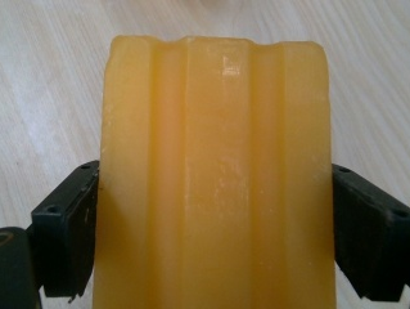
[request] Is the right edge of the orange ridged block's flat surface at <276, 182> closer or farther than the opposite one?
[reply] Farther
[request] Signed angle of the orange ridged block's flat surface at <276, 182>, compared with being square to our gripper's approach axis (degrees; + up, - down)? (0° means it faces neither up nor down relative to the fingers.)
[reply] 24
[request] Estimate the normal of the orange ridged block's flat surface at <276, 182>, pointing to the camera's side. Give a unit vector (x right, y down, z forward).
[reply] (0.07, -0.10, -0.99)
